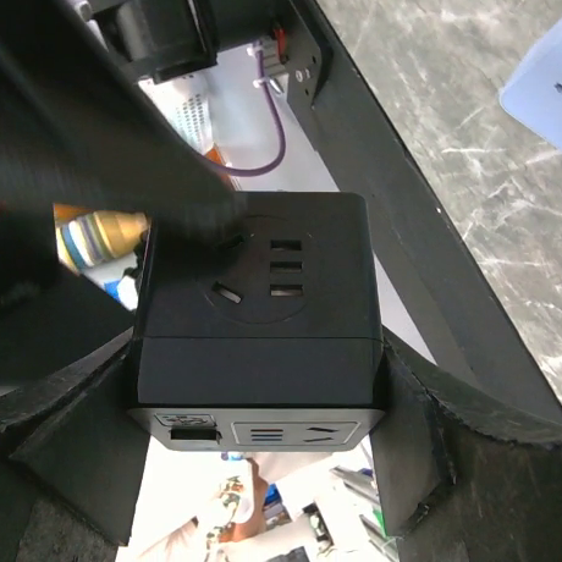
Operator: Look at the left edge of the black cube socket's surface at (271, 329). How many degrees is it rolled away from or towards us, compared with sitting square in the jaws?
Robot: 2° towards.
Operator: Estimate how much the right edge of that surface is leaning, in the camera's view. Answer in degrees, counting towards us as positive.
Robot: -1
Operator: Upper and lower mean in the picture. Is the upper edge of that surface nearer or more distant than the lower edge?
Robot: More distant.
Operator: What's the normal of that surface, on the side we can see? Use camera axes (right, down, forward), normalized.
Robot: (0.04, -0.45, -0.89)
